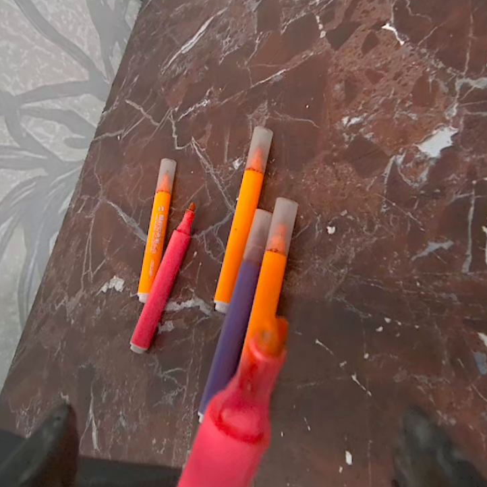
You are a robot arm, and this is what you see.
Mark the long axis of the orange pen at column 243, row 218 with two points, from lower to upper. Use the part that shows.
column 219, row 311 and column 265, row 127
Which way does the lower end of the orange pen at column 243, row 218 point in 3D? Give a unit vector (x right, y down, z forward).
(-0.25, 0.94, -0.21)
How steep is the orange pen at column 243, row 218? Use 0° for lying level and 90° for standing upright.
1°
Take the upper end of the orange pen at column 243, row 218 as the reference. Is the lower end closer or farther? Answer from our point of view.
Closer
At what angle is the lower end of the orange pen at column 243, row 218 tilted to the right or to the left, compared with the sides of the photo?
14° left
